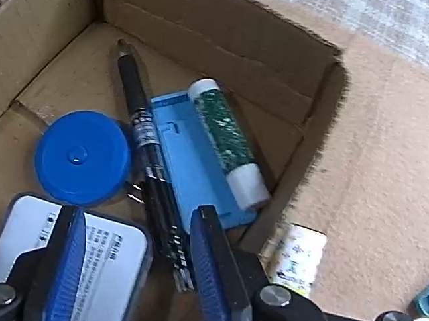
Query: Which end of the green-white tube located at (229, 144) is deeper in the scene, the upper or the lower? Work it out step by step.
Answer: Ends: upper (199, 80); lower (258, 210)
Axis, lower to upper (right, down, forward): [-0.37, -0.87, 0.33]
Result: The upper end.
